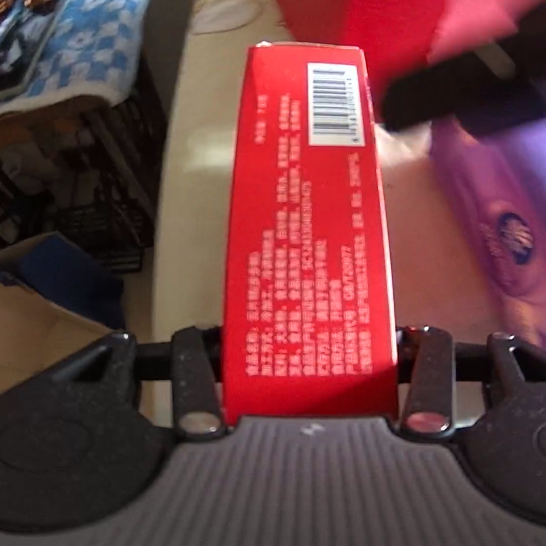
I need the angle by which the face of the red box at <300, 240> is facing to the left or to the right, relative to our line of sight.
0 degrees
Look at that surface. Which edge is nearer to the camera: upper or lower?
the lower edge
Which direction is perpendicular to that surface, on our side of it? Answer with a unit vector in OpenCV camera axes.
[-0.06, -0.22, -0.97]
